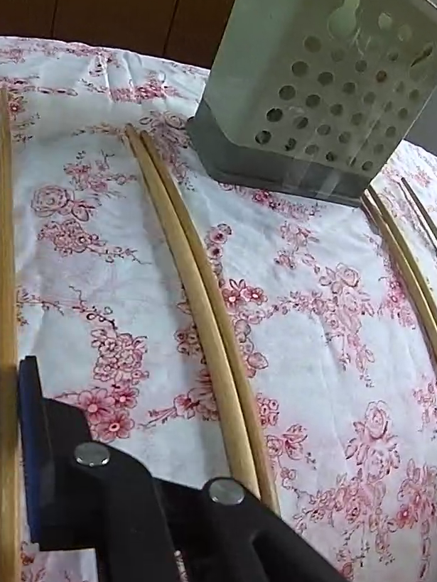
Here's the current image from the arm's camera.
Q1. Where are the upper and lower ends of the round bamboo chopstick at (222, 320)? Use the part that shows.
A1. (144, 130) and (273, 517)

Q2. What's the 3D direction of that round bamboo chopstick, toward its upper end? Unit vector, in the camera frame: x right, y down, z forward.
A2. (-0.32, -0.82, 0.48)

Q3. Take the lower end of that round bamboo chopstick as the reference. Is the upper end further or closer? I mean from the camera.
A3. Further.

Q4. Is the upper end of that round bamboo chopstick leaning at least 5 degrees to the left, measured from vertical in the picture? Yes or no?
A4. Yes.

